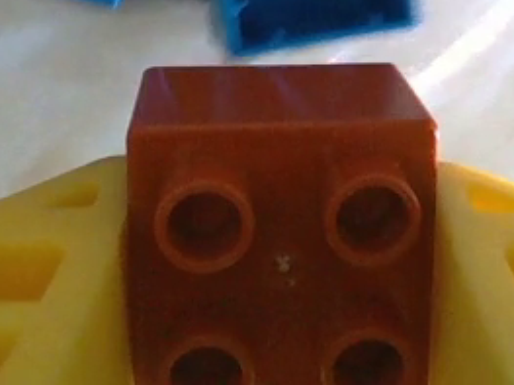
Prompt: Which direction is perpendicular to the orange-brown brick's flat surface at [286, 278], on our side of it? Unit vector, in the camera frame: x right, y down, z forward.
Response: [0.04, 0.38, -0.93]

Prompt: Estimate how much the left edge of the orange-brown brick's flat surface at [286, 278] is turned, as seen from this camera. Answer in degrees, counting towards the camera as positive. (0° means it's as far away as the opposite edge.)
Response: 5

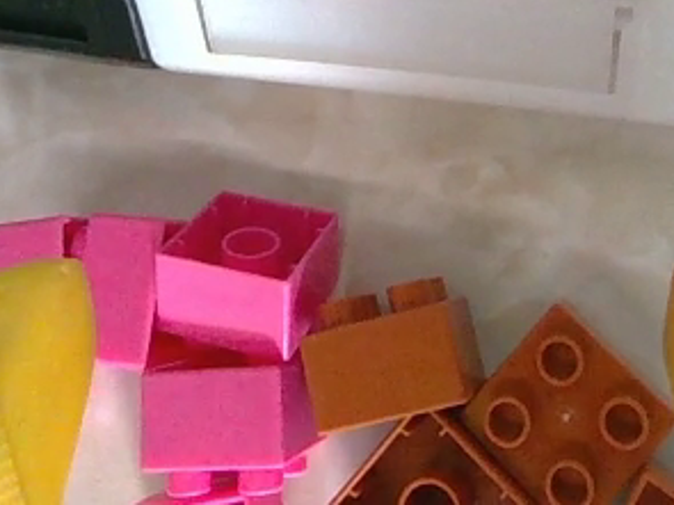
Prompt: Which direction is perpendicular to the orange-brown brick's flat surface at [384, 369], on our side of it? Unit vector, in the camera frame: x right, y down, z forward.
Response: [-0.29, -0.02, -0.96]

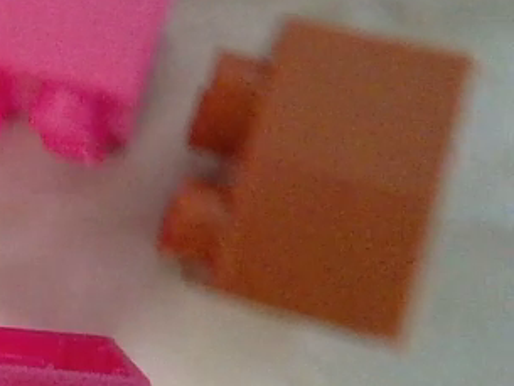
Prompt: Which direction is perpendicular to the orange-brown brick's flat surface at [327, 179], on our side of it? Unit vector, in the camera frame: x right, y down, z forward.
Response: [0.19, -0.09, -0.98]

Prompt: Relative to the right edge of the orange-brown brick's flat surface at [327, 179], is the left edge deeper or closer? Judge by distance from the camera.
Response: Closer

